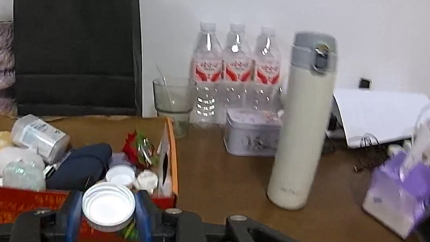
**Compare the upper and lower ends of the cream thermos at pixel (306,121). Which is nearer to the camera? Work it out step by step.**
Ends: upper (317,32); lower (284,209)
Axis, lower to upper (right, down, forward): x=0.09, y=-0.93, z=-0.35
Result: The upper end

